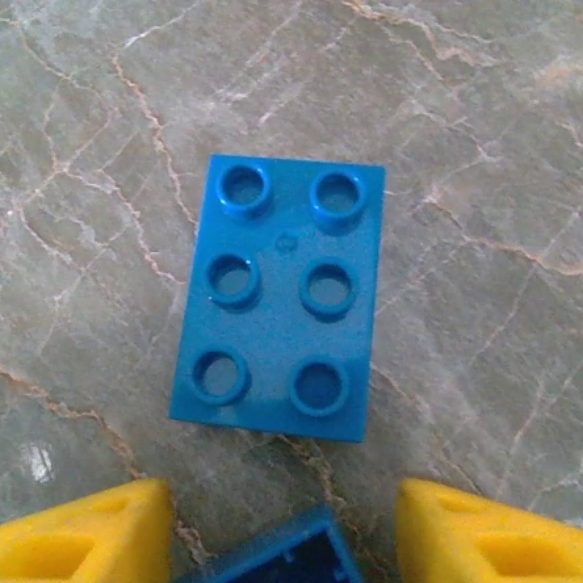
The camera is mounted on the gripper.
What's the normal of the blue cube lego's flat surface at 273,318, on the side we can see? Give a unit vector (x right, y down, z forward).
(-0.05, -0.26, -0.96)
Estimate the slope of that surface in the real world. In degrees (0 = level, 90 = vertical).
0°
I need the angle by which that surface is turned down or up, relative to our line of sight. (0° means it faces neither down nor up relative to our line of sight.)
up by 12°
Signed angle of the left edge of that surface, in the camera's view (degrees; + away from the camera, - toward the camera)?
5
